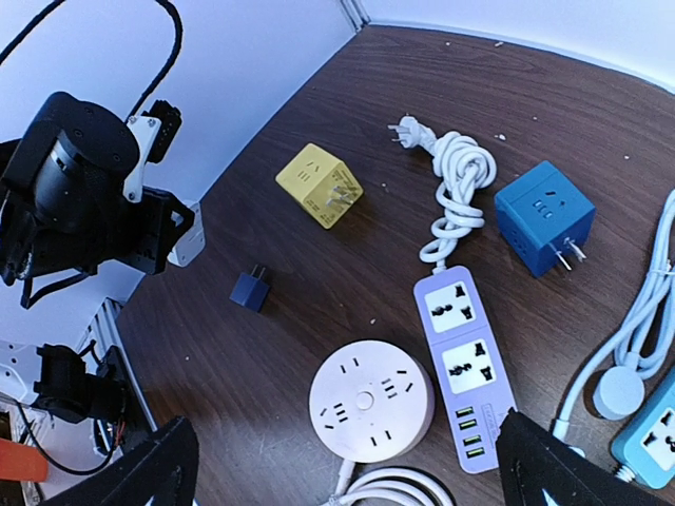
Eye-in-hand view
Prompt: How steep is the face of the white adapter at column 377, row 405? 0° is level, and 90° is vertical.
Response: 1°

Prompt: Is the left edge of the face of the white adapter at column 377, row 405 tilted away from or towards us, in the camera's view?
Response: away

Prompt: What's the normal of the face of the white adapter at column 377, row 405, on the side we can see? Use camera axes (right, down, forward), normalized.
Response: (-0.43, -0.42, -0.79)

